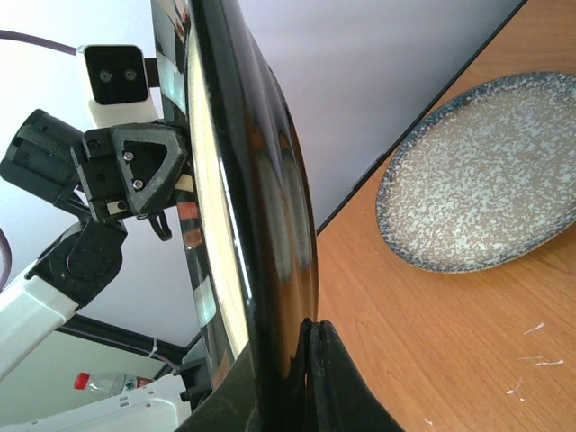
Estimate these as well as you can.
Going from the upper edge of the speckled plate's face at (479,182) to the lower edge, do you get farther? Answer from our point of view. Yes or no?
no

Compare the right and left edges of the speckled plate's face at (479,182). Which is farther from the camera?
the left edge

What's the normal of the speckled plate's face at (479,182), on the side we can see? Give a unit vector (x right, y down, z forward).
(-0.74, -0.47, -0.48)

